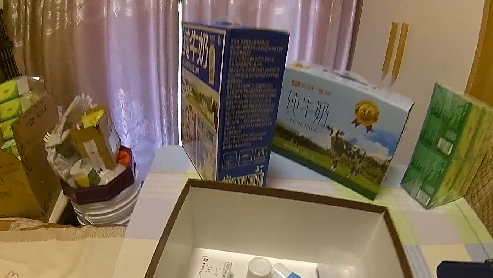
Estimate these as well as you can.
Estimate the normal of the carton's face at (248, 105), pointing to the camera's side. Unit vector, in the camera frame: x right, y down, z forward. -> x=0.42, y=0.44, z=-0.79
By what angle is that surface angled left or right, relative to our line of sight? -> 27° right.
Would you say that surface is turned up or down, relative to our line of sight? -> Down.
